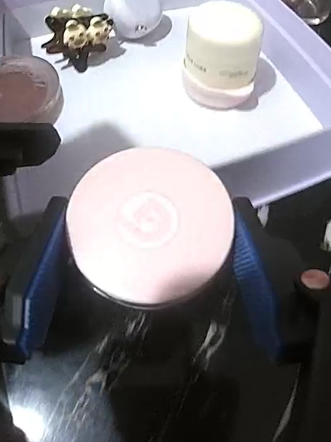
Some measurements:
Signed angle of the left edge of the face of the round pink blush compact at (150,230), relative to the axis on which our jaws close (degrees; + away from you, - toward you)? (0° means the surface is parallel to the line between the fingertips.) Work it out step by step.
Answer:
Normal (right, down, forward): (0.01, -0.38, -0.93)
Line between the fingertips: (1.00, -0.01, 0.05)
Result: 2
